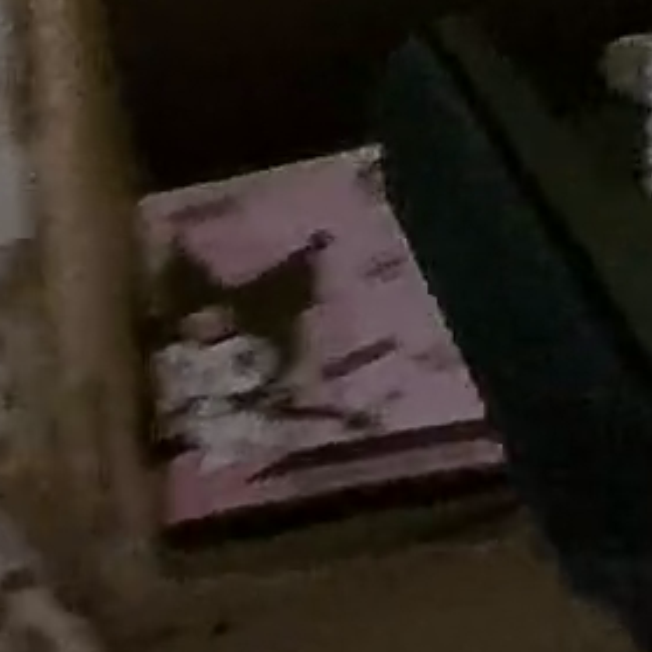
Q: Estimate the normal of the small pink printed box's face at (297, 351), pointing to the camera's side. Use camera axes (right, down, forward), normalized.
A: x=-0.06, y=-0.56, z=-0.83
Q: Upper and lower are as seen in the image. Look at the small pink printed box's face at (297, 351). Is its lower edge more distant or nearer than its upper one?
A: Nearer.
